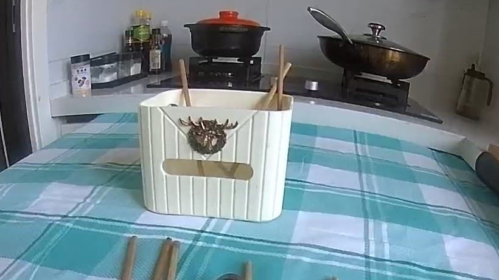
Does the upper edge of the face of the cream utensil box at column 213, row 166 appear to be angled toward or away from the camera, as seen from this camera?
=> toward
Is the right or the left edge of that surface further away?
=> left
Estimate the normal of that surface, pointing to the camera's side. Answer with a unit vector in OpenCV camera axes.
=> x=-0.12, y=0.27, z=-0.95
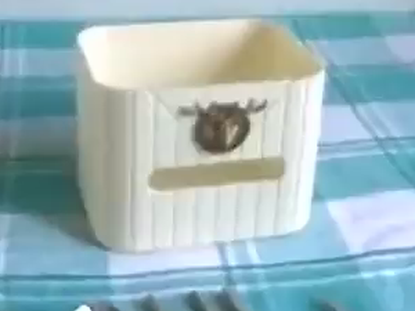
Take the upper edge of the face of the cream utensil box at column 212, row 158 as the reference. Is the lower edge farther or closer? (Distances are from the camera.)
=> farther
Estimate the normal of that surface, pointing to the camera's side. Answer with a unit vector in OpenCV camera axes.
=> x=0.26, y=0.46, z=-0.85
